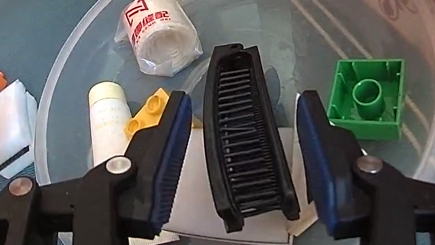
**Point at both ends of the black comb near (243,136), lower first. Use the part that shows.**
(254,228) and (233,43)

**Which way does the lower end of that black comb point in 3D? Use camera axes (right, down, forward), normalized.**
x=0.01, y=0.70, z=-0.72

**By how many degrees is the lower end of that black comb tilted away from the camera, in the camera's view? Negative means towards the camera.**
-47

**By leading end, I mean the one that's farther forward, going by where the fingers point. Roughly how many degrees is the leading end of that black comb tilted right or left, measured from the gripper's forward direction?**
Left by 5 degrees

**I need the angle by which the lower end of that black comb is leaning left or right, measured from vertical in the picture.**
Right by 6 degrees

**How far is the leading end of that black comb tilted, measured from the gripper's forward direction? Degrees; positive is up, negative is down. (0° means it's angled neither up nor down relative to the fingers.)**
11

